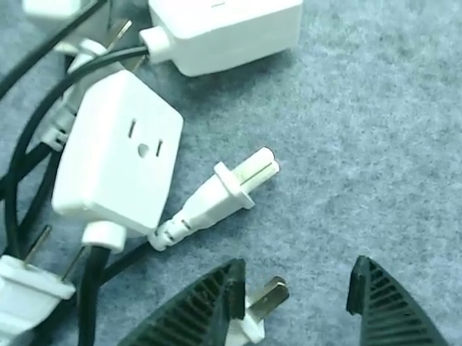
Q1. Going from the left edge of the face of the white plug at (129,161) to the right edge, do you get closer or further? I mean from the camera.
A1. further

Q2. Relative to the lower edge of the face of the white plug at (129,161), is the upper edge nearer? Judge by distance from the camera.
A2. no

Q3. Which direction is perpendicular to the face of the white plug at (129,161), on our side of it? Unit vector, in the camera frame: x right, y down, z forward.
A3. (0.78, -0.19, -0.60)

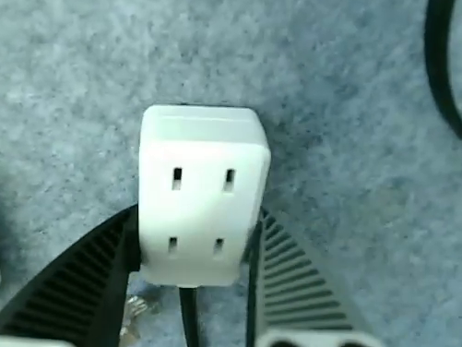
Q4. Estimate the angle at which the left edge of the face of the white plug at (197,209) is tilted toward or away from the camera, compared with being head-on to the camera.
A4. toward by 2°

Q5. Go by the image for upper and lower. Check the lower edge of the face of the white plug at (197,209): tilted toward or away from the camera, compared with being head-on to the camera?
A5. away

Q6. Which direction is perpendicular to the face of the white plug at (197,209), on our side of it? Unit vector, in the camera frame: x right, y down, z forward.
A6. (0.09, 0.62, -0.78)

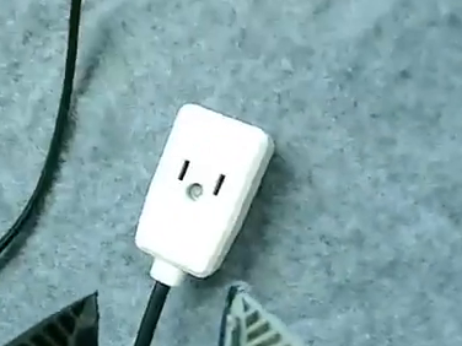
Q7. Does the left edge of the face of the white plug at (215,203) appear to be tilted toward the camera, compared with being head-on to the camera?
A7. no

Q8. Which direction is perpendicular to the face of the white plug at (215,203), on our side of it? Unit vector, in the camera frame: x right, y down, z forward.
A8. (-0.20, -0.02, -0.98)

